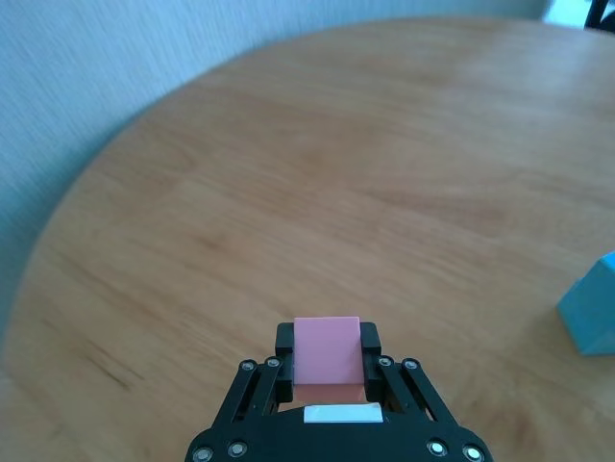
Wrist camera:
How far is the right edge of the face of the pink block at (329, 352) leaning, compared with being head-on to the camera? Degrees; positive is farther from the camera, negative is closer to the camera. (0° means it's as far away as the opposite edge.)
-3
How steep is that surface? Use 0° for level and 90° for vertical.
3 deg
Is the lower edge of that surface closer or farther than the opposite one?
Closer
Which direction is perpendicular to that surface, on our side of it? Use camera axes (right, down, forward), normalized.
[-0.09, -0.65, -0.76]
